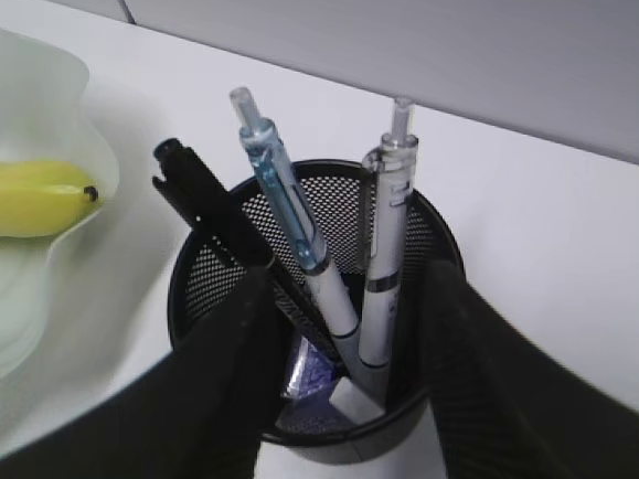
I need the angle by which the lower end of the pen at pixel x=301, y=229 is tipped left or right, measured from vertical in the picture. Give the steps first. Ends: lower x=366, y=372; upper x=237, y=88
Result: 25 deg right
